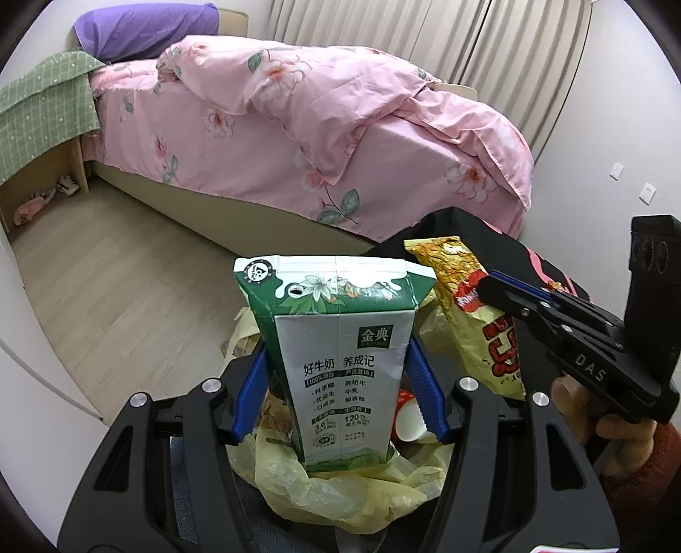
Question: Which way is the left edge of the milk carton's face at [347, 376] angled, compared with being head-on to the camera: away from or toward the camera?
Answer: toward the camera

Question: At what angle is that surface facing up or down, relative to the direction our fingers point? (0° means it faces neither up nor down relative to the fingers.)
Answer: down by 2 degrees

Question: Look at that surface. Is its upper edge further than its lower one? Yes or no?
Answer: no

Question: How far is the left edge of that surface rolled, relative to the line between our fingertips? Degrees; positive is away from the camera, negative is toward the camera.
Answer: -6

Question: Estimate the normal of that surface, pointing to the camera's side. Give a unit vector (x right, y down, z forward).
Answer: [0.12, 0.32, -0.94]

